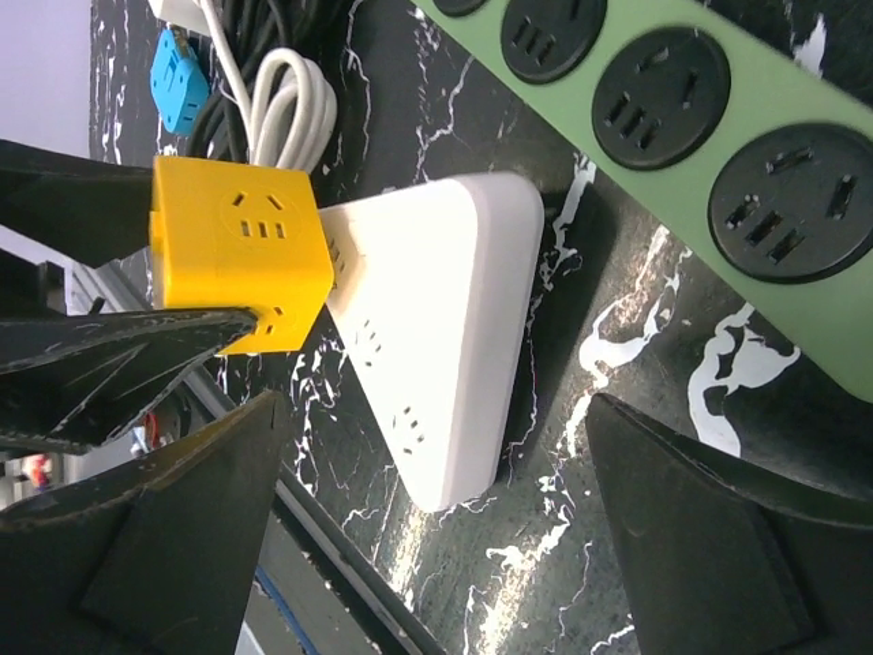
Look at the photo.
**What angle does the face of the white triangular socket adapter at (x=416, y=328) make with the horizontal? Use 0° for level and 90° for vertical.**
11 degrees

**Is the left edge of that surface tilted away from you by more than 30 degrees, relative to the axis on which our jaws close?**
yes

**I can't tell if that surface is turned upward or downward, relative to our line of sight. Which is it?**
downward

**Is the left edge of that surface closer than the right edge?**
no

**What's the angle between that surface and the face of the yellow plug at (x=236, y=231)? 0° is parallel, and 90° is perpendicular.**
90 degrees

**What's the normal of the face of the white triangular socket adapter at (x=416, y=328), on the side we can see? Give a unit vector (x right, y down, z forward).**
[-0.80, 0.20, -0.57]

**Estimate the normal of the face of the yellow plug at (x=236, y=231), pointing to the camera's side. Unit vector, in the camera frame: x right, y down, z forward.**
[0.43, -0.49, -0.76]

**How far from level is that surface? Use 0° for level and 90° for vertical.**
79 degrees

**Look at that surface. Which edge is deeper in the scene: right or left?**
the right edge

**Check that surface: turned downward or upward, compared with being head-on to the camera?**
upward

